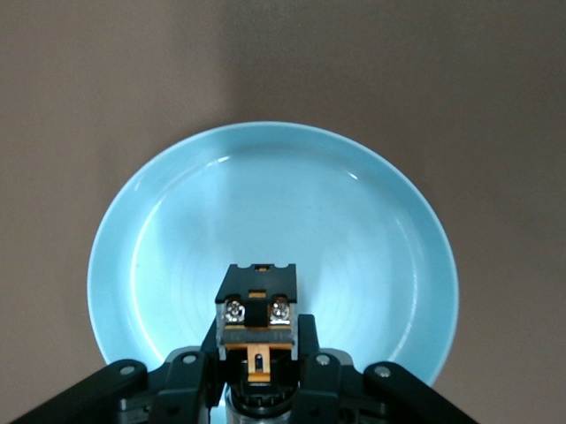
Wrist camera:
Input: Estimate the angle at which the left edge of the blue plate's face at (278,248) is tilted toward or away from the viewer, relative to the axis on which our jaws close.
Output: away by 2°
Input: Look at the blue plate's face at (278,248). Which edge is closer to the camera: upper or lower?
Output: upper
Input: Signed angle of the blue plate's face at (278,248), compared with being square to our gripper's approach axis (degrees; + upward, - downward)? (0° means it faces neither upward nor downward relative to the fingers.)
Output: -9
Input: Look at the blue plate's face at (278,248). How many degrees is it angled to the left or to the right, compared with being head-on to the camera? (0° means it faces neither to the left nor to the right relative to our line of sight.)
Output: left by 3°
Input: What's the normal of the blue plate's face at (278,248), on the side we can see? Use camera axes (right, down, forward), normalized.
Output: x=-0.04, y=0.23, z=-0.97
